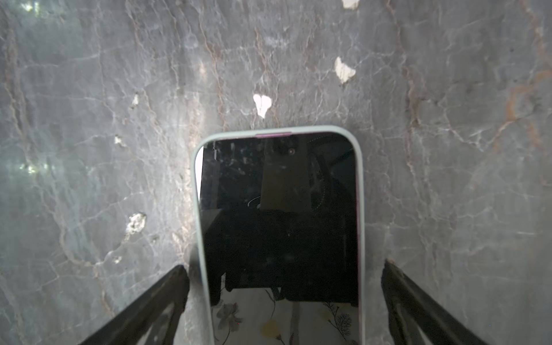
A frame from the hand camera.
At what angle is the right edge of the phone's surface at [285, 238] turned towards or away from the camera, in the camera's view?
2° away
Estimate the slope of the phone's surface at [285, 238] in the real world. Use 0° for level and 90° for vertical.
0°
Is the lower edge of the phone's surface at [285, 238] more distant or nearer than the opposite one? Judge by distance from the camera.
More distant
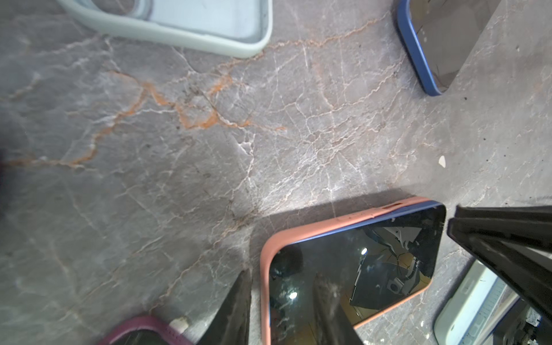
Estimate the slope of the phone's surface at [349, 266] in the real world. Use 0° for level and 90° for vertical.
4°
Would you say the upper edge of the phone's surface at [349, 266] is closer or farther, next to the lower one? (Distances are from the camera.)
Closer
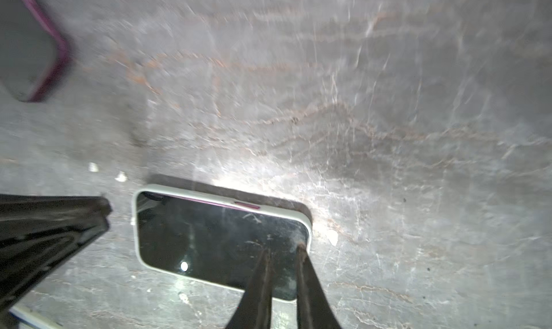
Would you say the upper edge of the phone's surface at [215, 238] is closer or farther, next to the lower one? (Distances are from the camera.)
Closer
